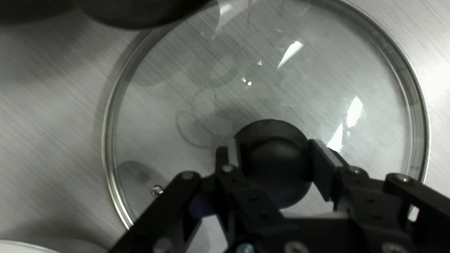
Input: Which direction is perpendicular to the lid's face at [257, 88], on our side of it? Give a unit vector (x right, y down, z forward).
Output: (-0.04, 0.13, -0.99)
